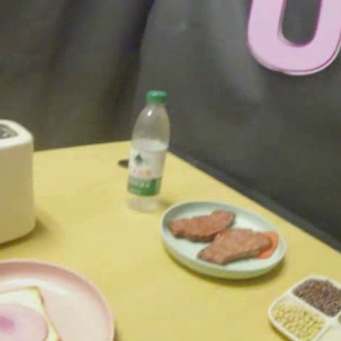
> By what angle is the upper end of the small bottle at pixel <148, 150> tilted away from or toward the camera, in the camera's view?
Toward by 12 degrees.
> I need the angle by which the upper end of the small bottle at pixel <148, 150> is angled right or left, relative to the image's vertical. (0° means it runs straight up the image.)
Right by 8 degrees.
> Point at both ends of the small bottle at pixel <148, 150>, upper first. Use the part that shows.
<157, 90> and <141, 210>
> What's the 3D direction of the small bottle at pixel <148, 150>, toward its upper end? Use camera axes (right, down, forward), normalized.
(0.12, -0.96, -0.25)
